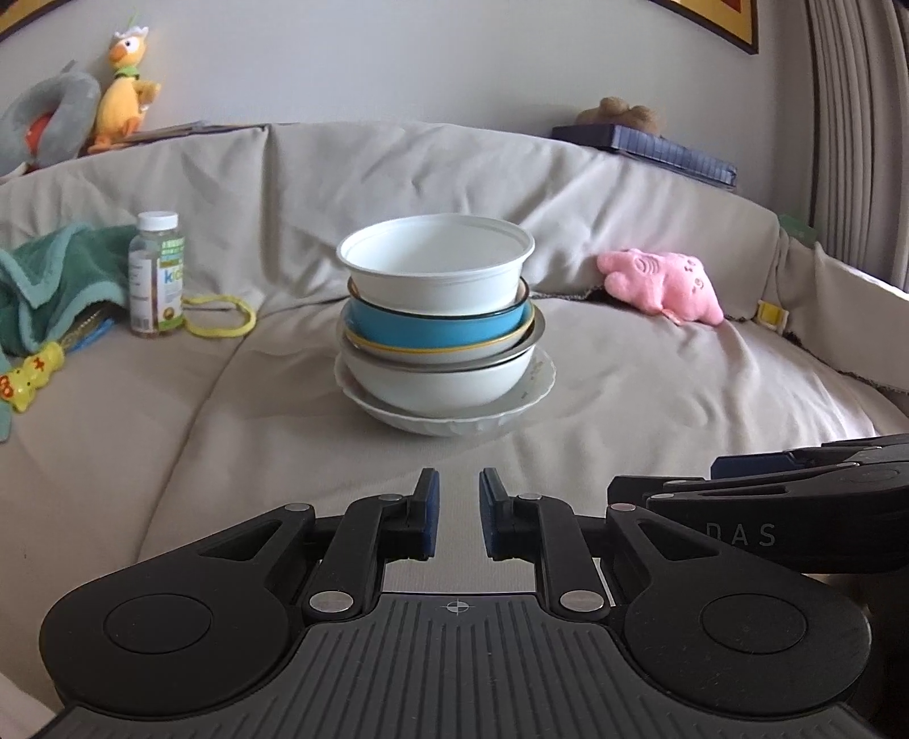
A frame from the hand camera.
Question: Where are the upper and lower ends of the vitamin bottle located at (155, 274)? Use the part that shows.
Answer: (160, 211) and (154, 337)

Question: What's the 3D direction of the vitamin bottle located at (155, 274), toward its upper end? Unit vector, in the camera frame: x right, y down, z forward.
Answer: (0.20, -0.93, -0.32)

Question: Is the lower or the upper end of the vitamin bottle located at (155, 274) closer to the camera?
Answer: upper

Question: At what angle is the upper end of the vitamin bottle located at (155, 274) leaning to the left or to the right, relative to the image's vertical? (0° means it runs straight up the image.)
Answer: 2° right

